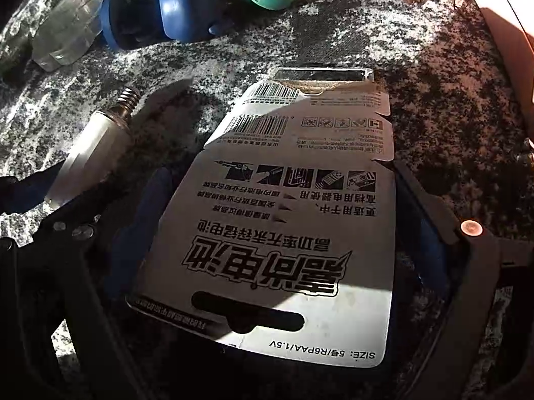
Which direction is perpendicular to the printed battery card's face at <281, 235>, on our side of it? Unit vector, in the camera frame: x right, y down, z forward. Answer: x=-0.11, y=-0.61, z=-0.79
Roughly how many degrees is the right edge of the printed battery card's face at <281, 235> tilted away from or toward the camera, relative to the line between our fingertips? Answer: 6 degrees toward the camera
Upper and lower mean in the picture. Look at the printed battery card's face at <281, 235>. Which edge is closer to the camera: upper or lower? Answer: The lower edge
